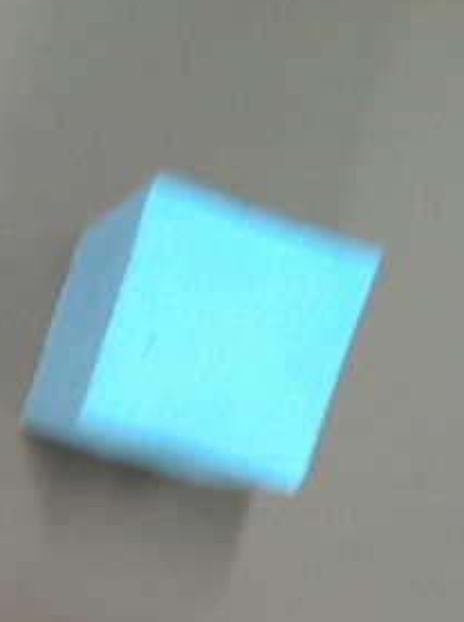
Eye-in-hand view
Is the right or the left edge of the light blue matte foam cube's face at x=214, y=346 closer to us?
The left edge

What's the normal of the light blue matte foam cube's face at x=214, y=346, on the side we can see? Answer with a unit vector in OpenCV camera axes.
x=0.41, y=-0.09, z=-0.91

